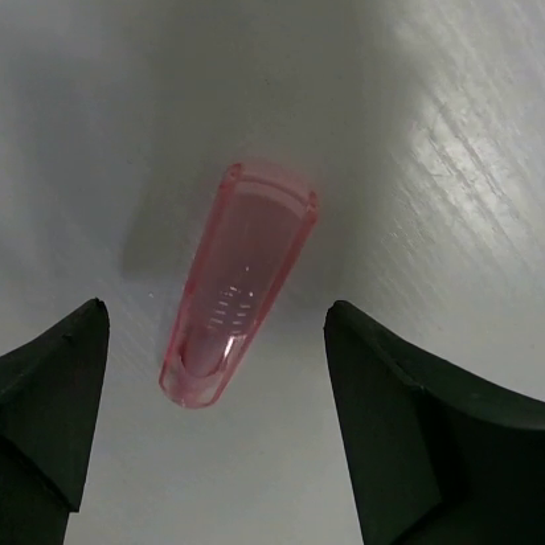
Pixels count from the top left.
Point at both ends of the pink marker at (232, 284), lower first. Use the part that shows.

(185, 407) and (276, 165)

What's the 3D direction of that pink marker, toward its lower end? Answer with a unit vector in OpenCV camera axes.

[-0.34, 0.80, 0.50]

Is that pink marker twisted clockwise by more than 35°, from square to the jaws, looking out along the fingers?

No.

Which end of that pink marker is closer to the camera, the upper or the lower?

The upper end.

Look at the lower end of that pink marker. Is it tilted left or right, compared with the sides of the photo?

Left.

